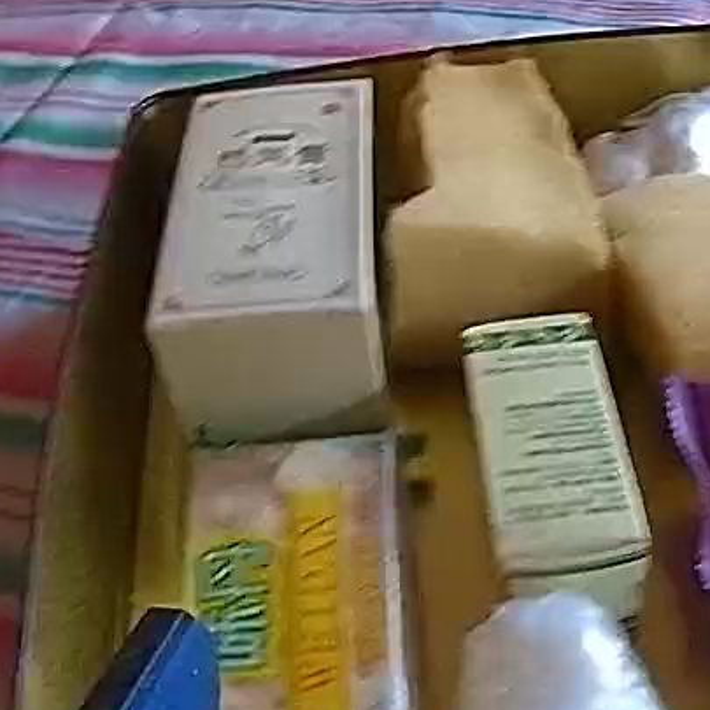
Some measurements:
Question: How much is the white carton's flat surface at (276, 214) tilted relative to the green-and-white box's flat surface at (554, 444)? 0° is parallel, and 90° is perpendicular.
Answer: 4 degrees

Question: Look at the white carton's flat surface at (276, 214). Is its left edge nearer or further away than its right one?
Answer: further away

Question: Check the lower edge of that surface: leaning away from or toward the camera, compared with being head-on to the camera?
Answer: toward

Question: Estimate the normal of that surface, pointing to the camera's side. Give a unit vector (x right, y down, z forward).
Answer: [-0.10, -0.68, -0.72]

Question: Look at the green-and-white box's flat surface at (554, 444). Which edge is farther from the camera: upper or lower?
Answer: upper

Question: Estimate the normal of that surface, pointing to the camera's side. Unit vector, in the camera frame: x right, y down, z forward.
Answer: [-0.12, -0.73, -0.67]

